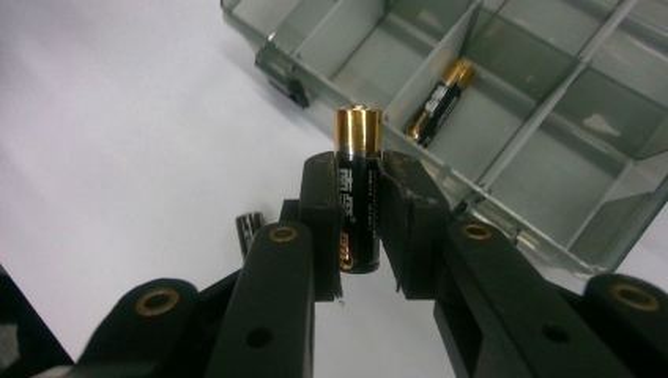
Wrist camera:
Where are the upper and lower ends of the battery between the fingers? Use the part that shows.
column 357, row 106 and column 362, row 273
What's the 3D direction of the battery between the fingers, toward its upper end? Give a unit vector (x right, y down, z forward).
[-0.04, -0.99, -0.14]
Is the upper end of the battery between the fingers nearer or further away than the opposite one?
nearer
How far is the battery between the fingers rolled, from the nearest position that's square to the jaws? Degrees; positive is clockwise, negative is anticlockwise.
-3
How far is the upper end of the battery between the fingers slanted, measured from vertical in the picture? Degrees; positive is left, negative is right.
2
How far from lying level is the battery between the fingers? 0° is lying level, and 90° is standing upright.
18 degrees
